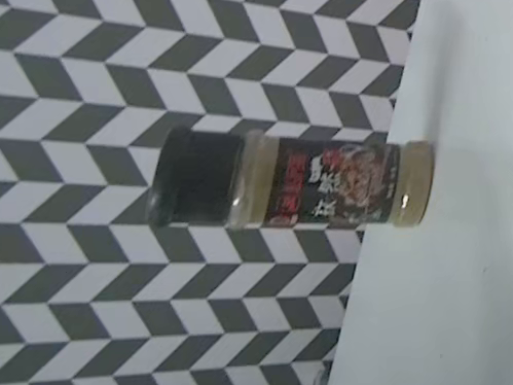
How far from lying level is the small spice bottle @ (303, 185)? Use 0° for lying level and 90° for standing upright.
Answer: 81 deg
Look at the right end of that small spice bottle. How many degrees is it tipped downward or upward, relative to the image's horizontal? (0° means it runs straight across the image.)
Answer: down by 2 deg
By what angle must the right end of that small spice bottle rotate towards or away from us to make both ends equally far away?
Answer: turn it away from us by 2 deg
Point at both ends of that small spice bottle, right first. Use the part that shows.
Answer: (431, 190) and (151, 179)
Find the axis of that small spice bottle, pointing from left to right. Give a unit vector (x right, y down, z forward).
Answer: (0.99, 0.13, -0.07)
